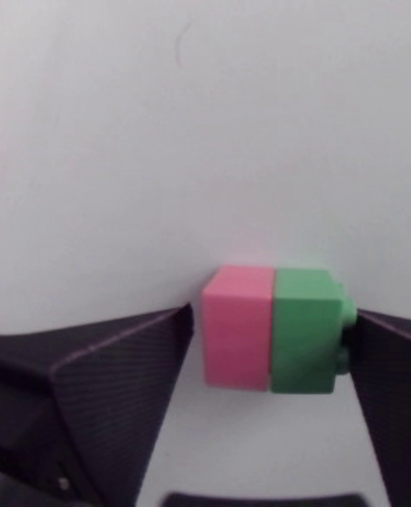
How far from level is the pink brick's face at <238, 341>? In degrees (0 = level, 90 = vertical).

0°.

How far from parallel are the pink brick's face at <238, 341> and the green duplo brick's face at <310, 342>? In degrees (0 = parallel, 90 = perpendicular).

1°.

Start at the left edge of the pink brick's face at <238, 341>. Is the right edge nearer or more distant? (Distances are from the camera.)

Nearer.

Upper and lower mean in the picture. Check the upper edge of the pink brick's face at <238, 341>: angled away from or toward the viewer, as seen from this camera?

Toward.

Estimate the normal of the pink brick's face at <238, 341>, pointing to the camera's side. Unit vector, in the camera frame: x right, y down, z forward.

(-0.25, 0.18, -0.95)

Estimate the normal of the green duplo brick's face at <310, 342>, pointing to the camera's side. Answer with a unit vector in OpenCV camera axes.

(-0.24, 0.17, -0.95)

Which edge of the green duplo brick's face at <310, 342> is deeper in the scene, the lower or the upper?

Lower.

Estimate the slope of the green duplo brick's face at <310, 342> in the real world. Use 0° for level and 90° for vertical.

1°.

